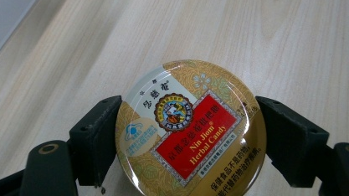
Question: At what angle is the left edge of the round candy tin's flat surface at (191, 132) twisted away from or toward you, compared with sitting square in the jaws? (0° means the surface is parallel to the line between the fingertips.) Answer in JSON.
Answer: {"direction": "toward", "degrees": 1}

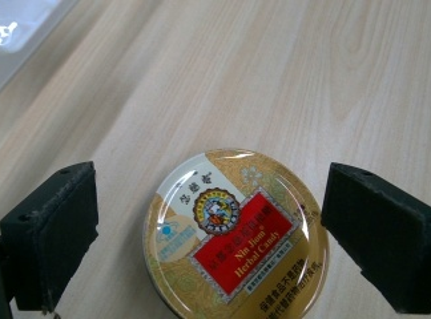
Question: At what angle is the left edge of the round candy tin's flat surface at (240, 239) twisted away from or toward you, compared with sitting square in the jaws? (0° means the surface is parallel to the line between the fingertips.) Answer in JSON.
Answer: {"direction": "toward", "degrees": 4}

